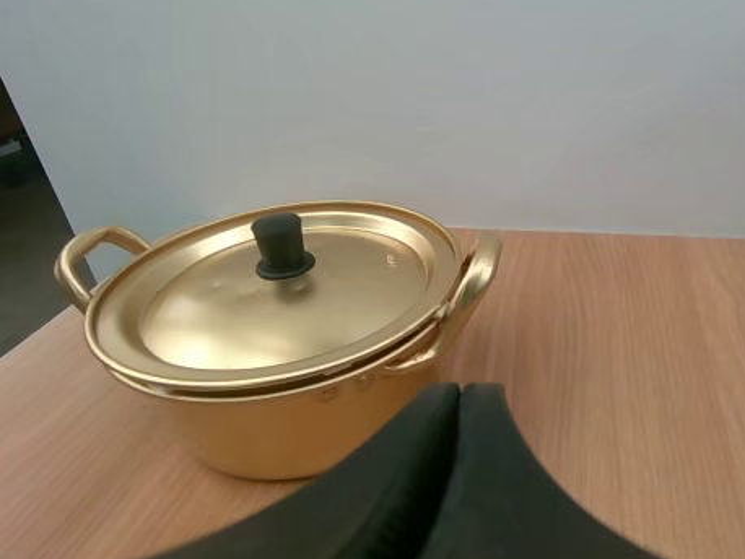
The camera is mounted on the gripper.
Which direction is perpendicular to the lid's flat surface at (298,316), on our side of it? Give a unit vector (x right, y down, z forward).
(-0.14, -0.85, -0.50)
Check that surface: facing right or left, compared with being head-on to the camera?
left
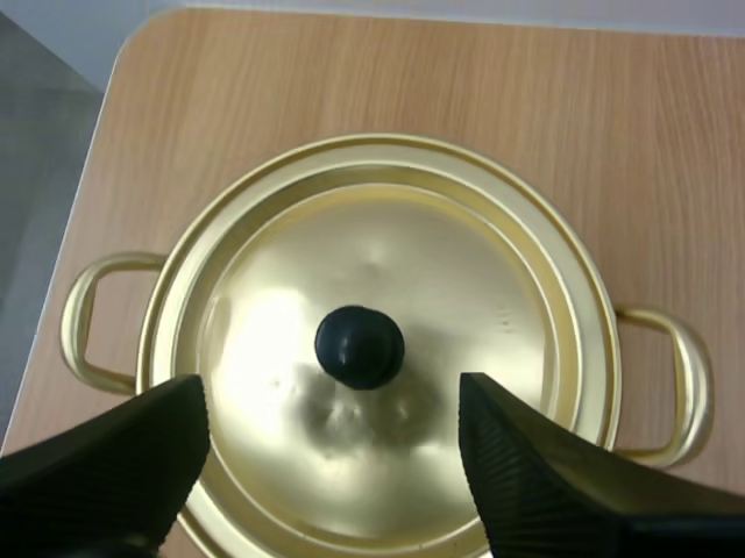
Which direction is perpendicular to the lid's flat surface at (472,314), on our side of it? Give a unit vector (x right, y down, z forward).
(-0.12, -0.19, -0.97)
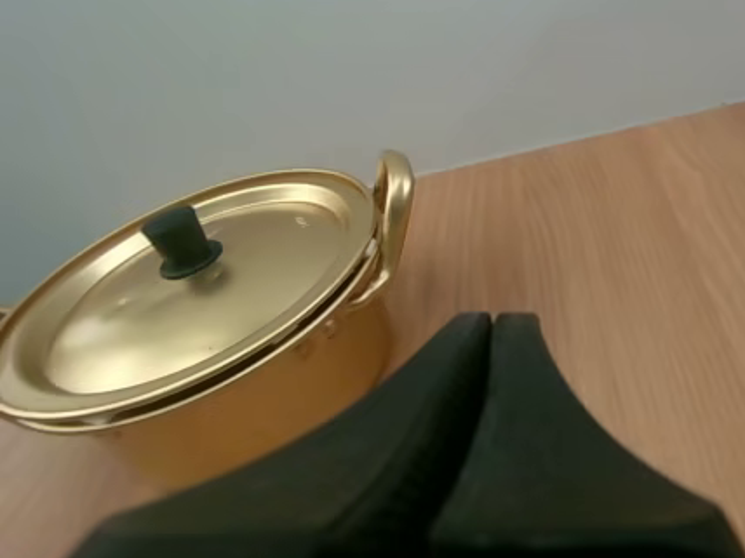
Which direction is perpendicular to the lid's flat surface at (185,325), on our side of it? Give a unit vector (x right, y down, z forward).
(-0.36, -0.77, -0.53)
